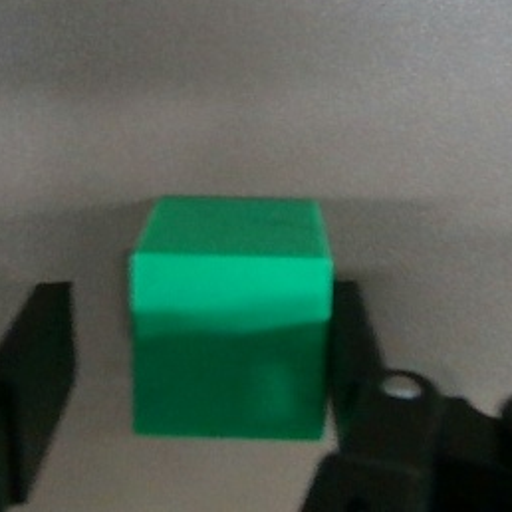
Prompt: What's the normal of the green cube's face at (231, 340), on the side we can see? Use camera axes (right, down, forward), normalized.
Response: x=-0.05, y=0.37, z=-0.93

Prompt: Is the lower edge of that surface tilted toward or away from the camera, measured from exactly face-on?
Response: away

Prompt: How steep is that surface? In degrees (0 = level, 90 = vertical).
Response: 2°

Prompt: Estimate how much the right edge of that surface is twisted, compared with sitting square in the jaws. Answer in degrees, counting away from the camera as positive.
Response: -4

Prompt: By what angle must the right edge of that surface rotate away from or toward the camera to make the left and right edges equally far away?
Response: turn it away from the camera by 5°

